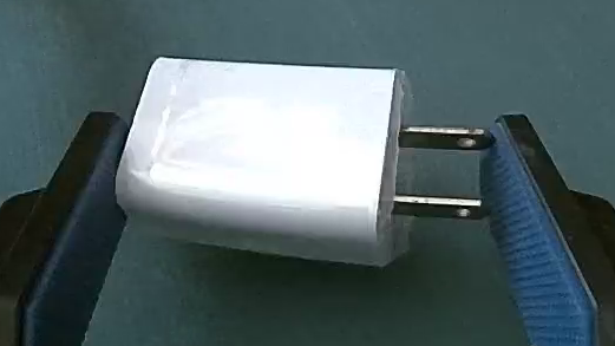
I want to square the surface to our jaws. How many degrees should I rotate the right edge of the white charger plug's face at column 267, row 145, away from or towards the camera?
Turn it away from the camera by 10 deg.

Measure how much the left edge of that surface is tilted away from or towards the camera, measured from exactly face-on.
Away by 12 deg.

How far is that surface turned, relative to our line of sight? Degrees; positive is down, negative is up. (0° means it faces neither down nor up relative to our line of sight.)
-25

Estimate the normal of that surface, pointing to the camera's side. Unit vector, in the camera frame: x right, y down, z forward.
(-0.15, -0.38, -0.91)

